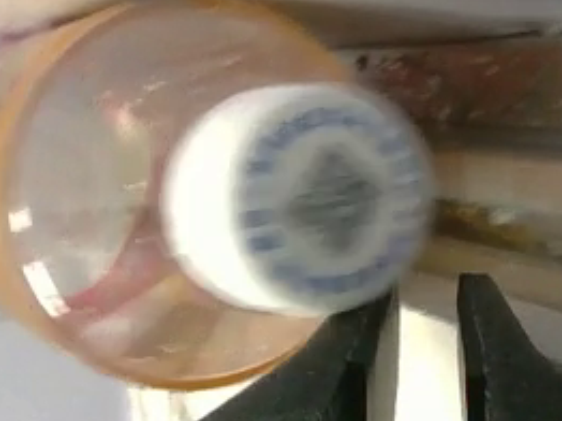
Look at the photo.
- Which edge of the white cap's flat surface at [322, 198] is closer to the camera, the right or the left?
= left
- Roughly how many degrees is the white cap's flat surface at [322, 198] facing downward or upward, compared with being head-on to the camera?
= 1° up
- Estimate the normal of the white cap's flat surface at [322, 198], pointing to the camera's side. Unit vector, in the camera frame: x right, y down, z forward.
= (0.27, 0.00, -0.96)
